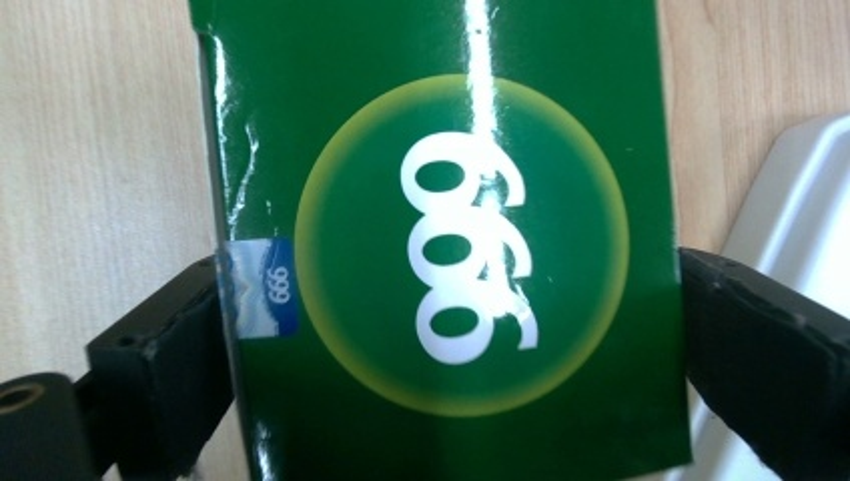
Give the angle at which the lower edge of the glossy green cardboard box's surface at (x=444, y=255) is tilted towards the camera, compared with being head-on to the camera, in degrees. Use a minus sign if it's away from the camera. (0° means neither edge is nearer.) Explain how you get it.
Normal (right, down, forward): (0.10, 0.03, -0.99)
Result: -4
